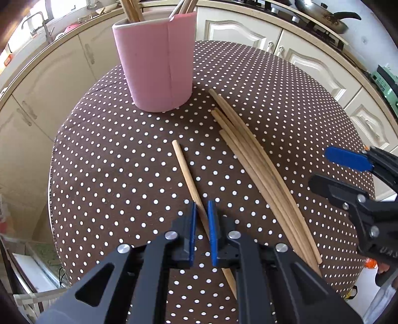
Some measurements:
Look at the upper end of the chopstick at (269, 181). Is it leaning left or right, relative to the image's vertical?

Left.

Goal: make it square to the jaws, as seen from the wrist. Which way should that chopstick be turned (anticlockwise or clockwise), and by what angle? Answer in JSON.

{"turn": "clockwise", "degrees": 33}

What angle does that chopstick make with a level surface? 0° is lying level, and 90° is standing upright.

0 degrees.

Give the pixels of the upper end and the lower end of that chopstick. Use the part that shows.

(205, 93) and (316, 276)

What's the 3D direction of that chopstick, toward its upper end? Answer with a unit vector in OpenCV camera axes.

(-0.46, -0.81, 0.35)

